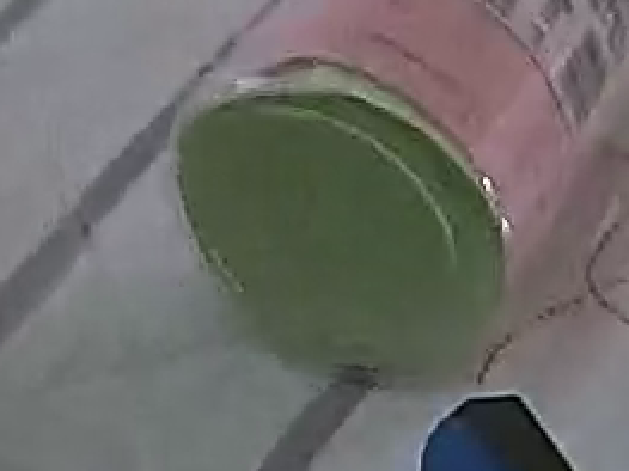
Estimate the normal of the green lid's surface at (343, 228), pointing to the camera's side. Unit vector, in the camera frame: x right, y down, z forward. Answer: (-0.43, 0.60, -0.68)
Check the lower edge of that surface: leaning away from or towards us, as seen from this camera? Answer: Away from us
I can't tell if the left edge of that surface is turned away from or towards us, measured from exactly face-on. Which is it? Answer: Away from us
